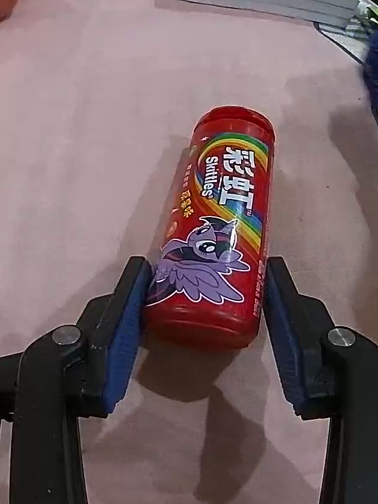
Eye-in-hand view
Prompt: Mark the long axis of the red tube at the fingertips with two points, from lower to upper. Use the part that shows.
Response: (200,348) and (231,105)

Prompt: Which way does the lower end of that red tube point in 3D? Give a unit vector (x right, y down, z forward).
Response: (-0.15, 0.88, -0.46)

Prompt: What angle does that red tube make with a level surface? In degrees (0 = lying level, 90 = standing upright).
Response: 1 deg

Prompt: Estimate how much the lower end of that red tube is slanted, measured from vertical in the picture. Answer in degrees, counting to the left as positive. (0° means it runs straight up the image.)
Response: 7

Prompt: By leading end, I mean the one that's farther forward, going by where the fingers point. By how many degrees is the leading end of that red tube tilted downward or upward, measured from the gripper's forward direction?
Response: Up by 35 deg

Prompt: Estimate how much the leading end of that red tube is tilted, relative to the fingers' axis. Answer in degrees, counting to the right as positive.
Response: 9

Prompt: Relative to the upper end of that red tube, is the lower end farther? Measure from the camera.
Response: No

